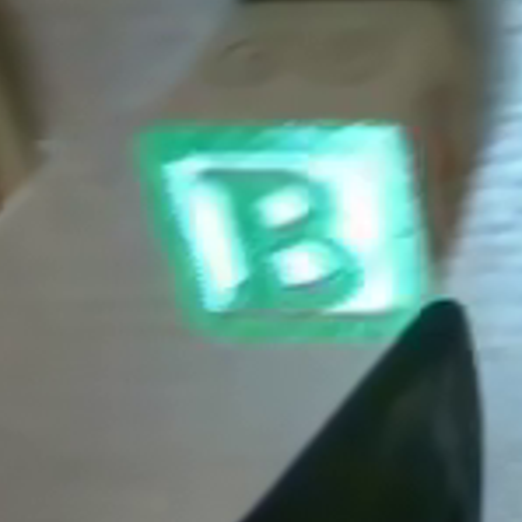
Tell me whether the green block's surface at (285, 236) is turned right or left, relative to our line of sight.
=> left
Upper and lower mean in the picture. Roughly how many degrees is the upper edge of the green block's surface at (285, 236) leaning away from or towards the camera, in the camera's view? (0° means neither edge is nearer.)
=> towards by 37°
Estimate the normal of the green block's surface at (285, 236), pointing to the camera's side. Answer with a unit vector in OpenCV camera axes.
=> (-0.31, 0.59, -0.75)
